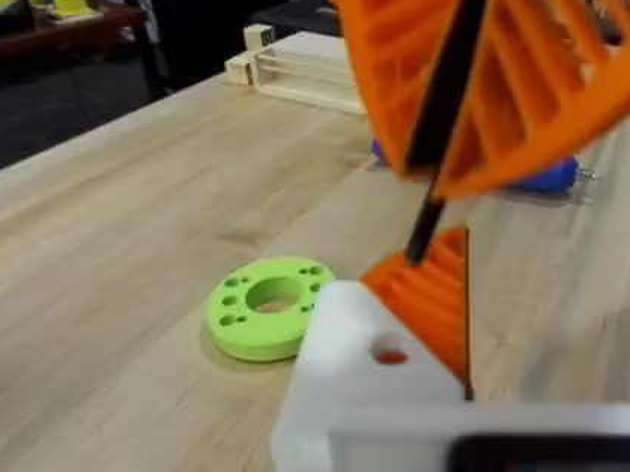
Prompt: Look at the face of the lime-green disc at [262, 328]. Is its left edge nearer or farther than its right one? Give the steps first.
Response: Normal (right, down, forward): (-0.12, -0.80, -0.59)
Result: farther

